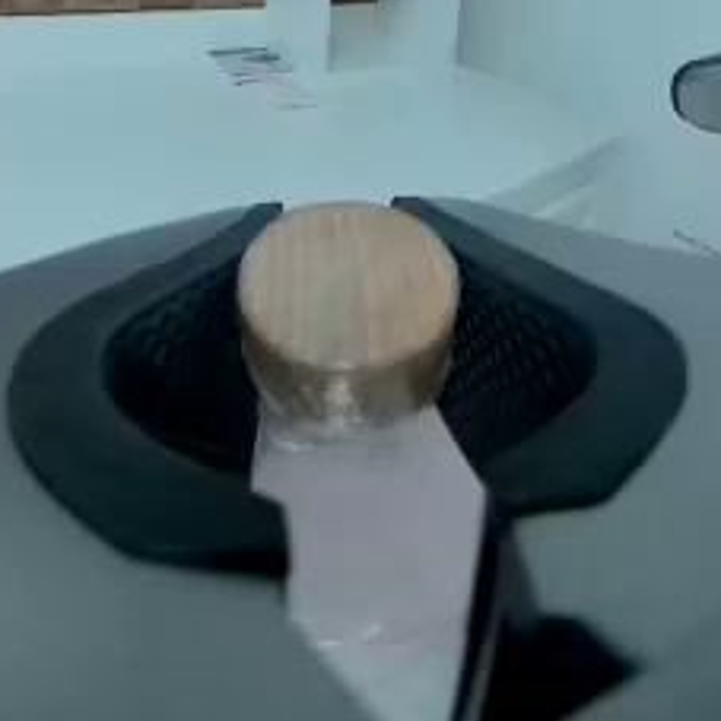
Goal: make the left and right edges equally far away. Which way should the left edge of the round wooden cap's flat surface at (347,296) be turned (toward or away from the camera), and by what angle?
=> Turn it away from the camera by 2 degrees.
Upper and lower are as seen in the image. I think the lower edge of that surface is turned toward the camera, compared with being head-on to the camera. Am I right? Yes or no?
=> Yes.
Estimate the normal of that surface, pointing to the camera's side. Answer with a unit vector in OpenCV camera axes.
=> (0.06, -0.18, -0.98)
